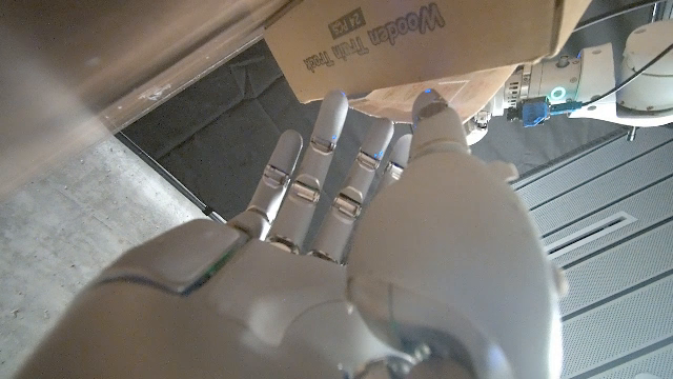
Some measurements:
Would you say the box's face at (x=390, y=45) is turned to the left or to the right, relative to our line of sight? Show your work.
Normal (right, down, forward): (-0.62, 0.68, -0.40)
Result: Left
